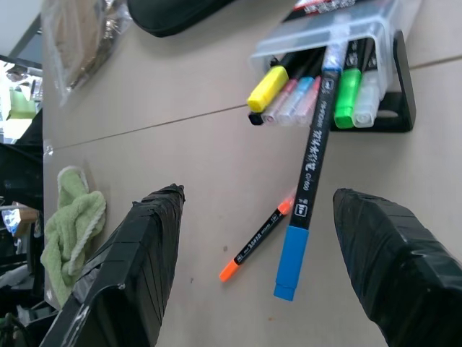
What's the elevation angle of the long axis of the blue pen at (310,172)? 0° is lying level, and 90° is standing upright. 8°
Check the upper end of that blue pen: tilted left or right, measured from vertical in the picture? right
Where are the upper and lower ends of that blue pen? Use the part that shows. (339,40) and (281,298)
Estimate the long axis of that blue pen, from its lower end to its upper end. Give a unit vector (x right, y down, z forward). [0.22, -0.98, -0.02]
